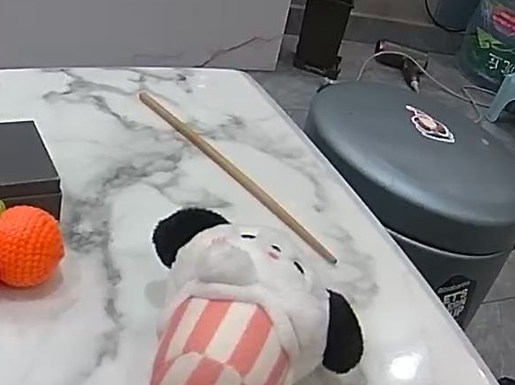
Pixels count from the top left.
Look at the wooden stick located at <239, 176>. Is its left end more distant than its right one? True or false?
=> True.
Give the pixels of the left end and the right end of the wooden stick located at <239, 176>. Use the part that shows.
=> <140, 93> and <335, 263>
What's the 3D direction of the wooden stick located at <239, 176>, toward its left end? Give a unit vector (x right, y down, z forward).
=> x=-0.63, y=-0.55, z=0.54
